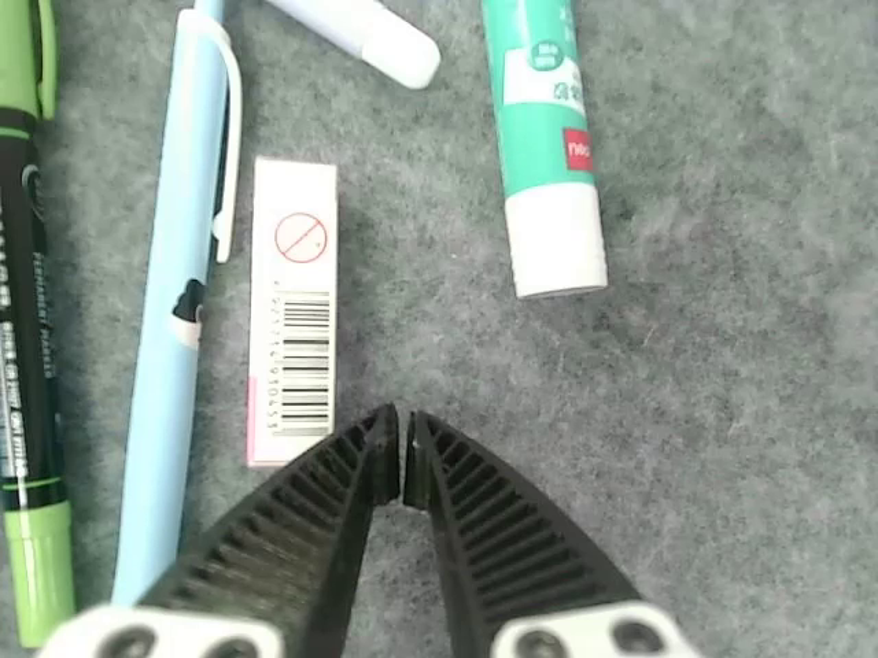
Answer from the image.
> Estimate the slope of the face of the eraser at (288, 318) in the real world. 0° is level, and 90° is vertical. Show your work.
Normal (right, down, forward): (0.17, -0.05, -0.98)
Up: (0.16, -0.07, -0.98)
Result: 1 deg
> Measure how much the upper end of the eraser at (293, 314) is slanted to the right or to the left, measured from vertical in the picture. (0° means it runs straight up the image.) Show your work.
Ends: upper (299, 161); lower (286, 466)
Result: To the right by 2 deg
